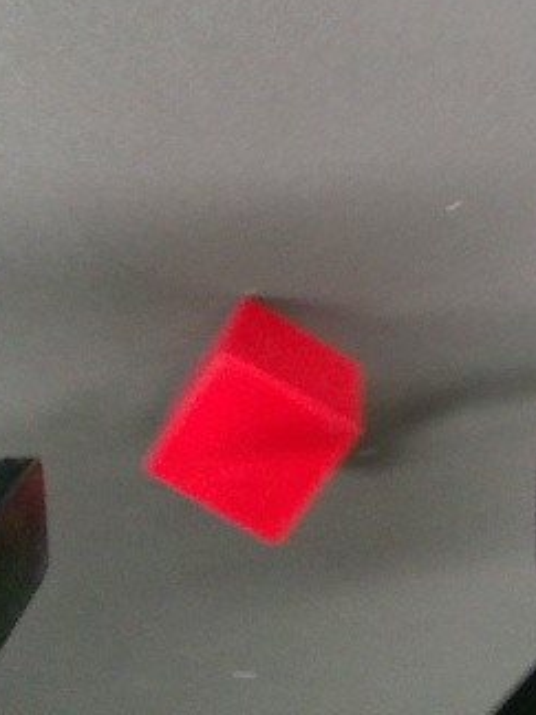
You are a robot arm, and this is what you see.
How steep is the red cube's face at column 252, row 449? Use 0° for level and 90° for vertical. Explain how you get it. Normal (right, down, forward): (-0.08, 0.39, -0.92)
Up: (-0.10, 0.38, -0.92)
Result: 1 deg.
